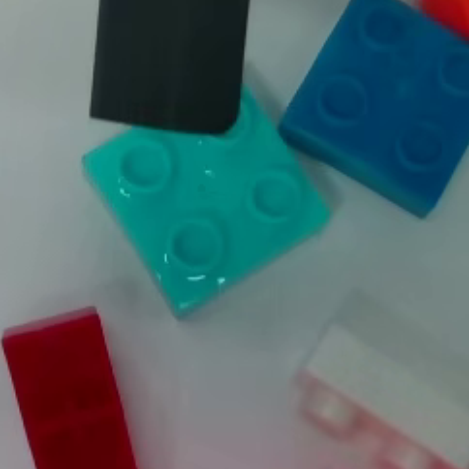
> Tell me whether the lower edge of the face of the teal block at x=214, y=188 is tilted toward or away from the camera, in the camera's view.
toward the camera
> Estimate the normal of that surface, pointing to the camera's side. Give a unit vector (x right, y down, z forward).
[0.09, -0.15, -0.98]
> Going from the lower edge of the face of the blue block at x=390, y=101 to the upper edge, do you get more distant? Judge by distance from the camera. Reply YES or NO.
YES
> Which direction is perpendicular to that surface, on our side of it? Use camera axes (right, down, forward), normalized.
[0.07, -0.19, -0.98]
